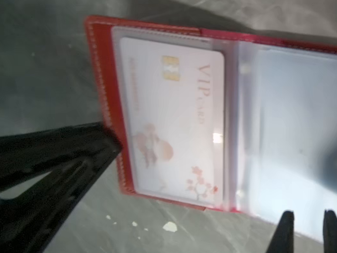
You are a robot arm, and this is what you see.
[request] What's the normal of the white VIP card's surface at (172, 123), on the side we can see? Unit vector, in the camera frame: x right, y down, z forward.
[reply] (-0.60, 0.38, -0.70)
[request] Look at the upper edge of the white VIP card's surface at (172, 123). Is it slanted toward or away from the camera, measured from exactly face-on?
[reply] toward
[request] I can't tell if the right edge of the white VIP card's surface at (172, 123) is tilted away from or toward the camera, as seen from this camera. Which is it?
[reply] toward
